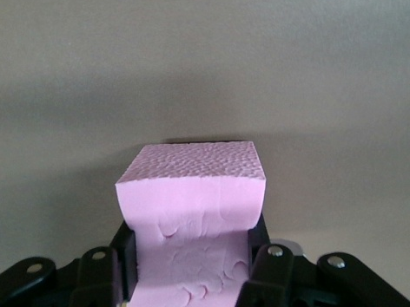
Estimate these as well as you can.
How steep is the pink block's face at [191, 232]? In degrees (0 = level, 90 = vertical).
3°.
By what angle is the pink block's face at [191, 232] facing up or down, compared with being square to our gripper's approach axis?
1° up.
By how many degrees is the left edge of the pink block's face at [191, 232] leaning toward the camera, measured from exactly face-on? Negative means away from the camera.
-4
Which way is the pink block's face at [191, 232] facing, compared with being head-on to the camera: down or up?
Down.
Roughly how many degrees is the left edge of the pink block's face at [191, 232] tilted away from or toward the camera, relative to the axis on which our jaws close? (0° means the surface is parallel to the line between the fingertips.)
0°.
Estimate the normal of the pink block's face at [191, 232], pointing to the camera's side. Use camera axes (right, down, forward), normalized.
[-0.03, 0.26, -0.97]
